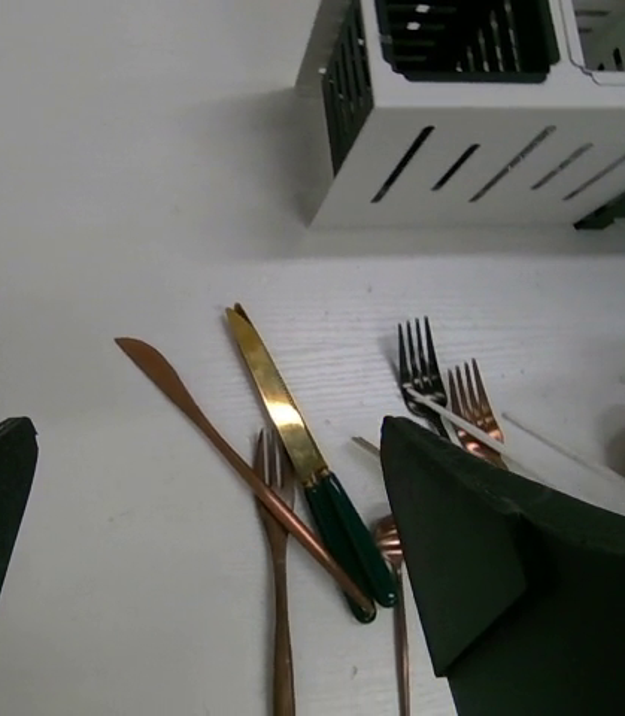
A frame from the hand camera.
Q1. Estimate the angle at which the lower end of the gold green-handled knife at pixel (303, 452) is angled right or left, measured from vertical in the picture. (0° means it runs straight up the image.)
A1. 26° right

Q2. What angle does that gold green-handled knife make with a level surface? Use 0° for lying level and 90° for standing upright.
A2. 2°

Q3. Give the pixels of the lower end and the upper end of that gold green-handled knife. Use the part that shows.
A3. (382, 610) and (231, 307)

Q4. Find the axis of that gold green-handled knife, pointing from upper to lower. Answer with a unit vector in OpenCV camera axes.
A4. [0.45, 0.88, -0.13]

